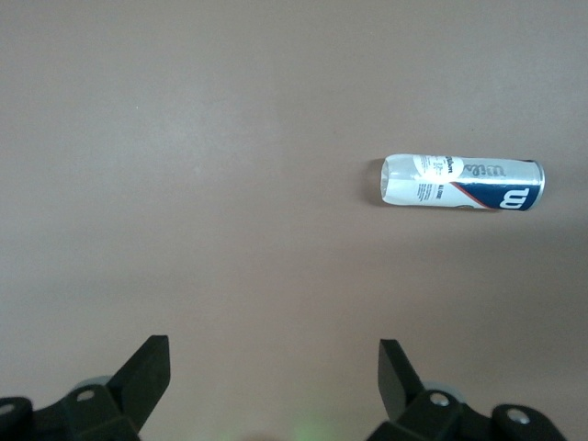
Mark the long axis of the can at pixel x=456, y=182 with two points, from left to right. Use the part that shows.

x=381, y=179 and x=544, y=187

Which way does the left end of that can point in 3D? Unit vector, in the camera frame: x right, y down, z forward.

(-1.00, -0.05, 0.08)

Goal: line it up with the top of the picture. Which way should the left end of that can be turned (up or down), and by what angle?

turn it 3 degrees down

